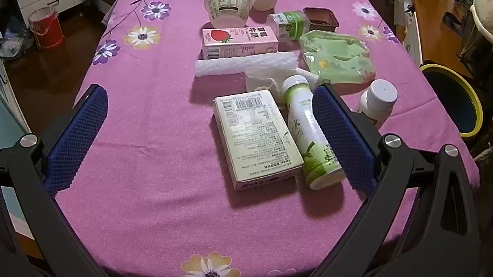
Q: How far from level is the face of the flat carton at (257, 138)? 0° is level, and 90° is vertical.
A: 1 degree
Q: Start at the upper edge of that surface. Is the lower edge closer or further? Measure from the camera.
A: closer
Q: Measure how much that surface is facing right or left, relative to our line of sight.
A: right by 9 degrees
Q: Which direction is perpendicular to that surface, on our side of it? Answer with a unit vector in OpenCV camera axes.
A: (0.10, -0.52, -0.85)
